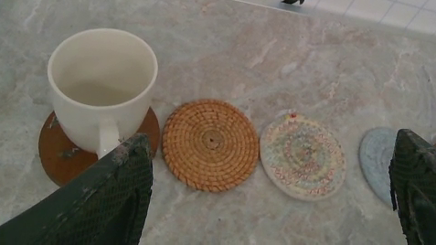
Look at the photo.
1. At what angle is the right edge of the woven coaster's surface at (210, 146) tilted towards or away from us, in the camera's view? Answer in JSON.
{"direction": "away", "degrees": 14}
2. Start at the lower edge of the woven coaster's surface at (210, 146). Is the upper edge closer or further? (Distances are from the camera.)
Further
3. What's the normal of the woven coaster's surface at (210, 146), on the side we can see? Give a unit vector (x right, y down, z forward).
[0.23, -0.50, -0.84]
